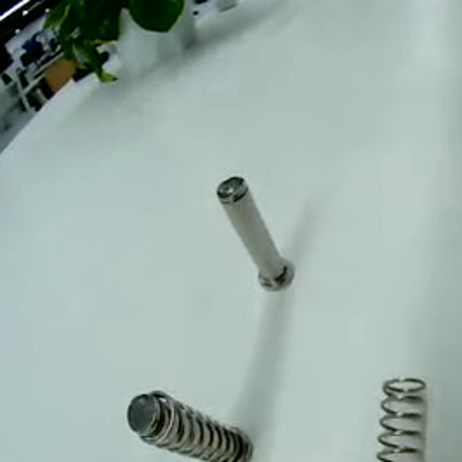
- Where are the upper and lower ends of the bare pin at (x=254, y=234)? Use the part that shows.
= (x=226, y=178) and (x=283, y=288)
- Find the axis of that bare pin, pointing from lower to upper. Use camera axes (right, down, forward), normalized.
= x=-0.39, y=-0.63, z=-0.67
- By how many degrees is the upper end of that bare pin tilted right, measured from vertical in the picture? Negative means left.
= -27
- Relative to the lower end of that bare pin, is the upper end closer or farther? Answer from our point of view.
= Closer
